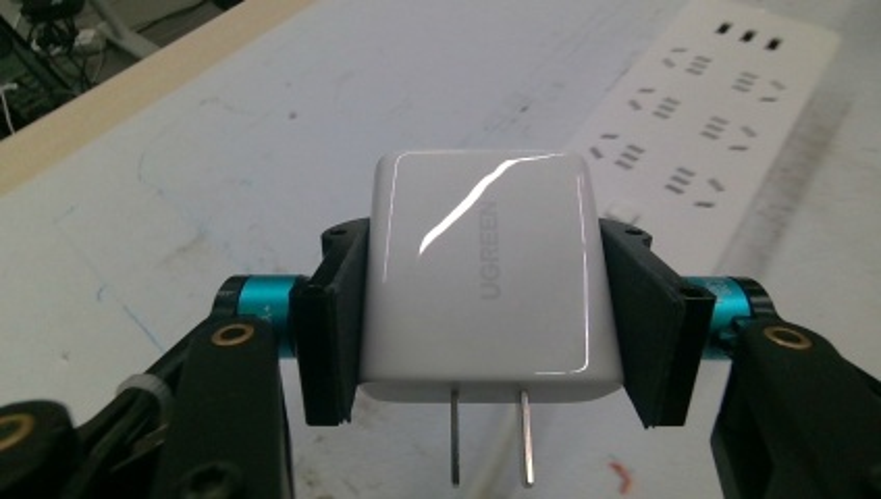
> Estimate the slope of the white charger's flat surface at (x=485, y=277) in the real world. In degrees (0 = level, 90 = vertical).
9 degrees
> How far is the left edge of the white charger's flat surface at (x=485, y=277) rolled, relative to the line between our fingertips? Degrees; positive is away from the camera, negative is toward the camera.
2
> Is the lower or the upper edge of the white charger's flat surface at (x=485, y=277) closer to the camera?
the lower edge
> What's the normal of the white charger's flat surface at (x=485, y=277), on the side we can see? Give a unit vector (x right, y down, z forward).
x=-0.03, y=-0.42, z=-0.91
